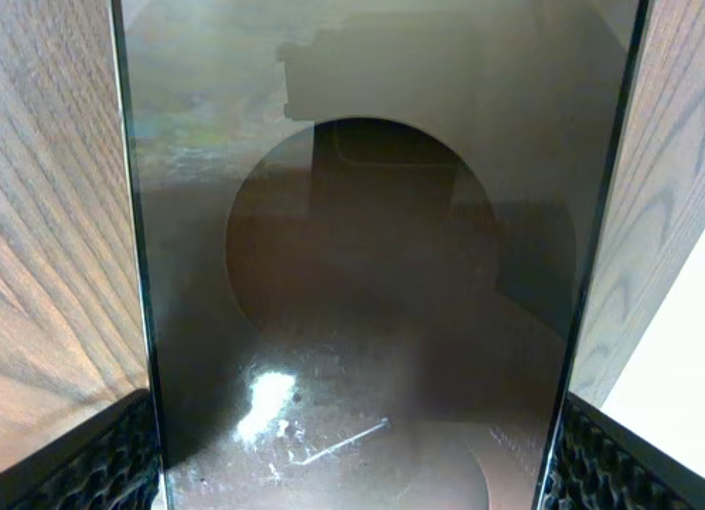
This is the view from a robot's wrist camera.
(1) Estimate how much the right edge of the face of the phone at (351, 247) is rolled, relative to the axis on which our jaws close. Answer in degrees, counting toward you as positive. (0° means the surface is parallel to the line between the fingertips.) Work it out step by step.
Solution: Normal (right, down, forward): (-0.06, 0.27, -0.96)
Line between the fingertips: (1.00, 0.01, 0.00)
Result: 3
